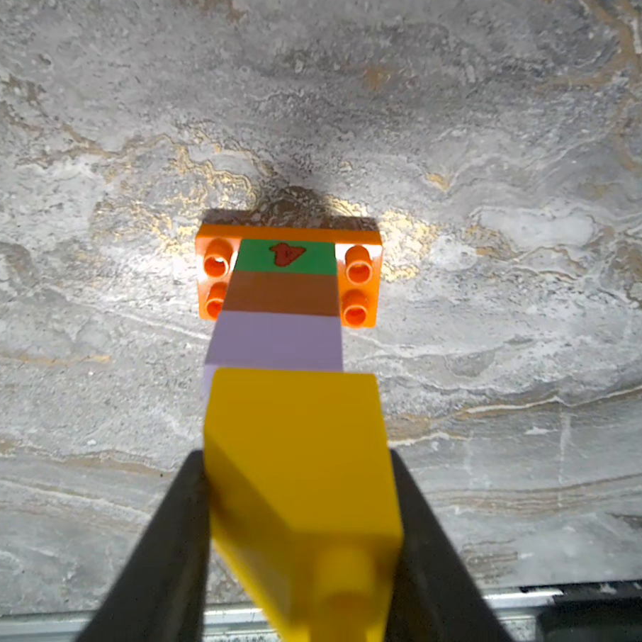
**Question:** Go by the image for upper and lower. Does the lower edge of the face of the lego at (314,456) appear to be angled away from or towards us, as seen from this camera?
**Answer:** towards us

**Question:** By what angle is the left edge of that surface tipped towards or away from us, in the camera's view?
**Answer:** towards us by 1 deg

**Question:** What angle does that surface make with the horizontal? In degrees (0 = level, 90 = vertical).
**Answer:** 77 deg

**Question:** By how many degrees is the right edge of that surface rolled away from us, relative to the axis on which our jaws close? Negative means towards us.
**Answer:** -1

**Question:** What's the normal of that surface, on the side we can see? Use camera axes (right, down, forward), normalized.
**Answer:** [0.02, -0.66, -0.75]

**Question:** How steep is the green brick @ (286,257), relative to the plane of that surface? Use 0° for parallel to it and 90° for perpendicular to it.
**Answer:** 0 deg

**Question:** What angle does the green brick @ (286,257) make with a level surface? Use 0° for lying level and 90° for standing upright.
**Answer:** 2 deg

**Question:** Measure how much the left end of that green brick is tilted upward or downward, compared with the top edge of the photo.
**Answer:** upward by 3 deg

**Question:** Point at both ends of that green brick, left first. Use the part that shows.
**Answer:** (235,254) and (337,260)

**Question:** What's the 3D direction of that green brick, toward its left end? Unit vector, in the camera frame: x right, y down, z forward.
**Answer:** [-1.00, -0.05, 0.00]

